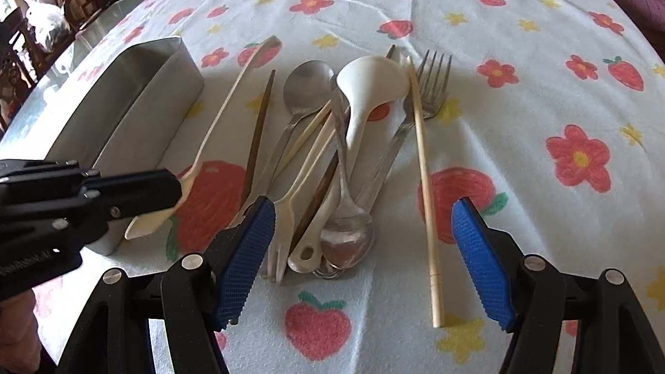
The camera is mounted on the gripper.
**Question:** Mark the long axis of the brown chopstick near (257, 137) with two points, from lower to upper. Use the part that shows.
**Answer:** (244, 206) and (273, 69)

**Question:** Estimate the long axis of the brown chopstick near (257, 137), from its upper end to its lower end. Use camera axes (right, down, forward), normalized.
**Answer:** [-0.01, 0.87, -0.48]

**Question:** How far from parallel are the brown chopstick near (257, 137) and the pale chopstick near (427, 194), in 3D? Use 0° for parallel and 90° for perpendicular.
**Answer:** 4 degrees

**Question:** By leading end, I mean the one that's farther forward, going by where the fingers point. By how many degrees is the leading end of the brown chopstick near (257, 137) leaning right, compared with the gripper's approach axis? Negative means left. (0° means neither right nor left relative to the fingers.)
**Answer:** -3

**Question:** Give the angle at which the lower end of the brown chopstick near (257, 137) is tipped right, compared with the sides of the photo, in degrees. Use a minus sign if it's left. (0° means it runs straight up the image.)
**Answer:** -12

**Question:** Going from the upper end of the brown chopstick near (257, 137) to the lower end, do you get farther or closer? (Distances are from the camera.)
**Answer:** closer

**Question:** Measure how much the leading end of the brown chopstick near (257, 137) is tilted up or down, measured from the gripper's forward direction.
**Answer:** up by 35 degrees

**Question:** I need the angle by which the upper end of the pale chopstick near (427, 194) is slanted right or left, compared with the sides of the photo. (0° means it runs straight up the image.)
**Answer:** left by 6 degrees

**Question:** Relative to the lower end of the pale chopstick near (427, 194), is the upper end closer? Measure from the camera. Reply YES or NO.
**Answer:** NO

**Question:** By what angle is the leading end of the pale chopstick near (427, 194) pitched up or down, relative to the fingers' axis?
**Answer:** up by 37 degrees

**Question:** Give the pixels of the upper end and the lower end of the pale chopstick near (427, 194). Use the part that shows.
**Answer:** (410, 59) and (437, 328)

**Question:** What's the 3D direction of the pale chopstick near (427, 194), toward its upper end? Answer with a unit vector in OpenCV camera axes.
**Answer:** [0.07, -0.89, 0.44]

